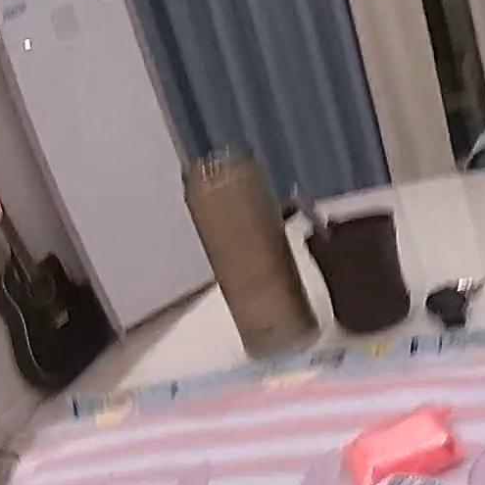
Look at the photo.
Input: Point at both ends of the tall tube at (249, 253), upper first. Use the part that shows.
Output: (216, 152) and (285, 355)
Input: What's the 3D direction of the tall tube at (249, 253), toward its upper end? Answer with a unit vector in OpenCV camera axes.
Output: [-0.33, -0.92, -0.19]
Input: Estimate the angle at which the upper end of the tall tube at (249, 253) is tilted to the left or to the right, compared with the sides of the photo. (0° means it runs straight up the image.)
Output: 19° left
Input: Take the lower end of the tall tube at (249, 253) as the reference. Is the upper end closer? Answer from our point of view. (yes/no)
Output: Yes
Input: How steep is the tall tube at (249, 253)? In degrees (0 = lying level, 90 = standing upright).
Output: 88°
